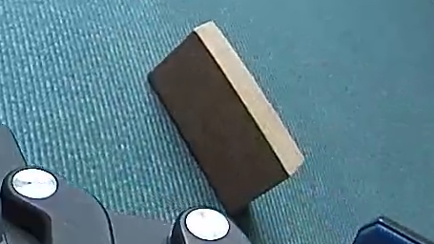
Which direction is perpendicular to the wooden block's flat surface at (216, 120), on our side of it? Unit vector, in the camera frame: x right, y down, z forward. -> (-0.47, 0.29, -0.83)
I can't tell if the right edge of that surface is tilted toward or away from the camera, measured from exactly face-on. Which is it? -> Toward the camera
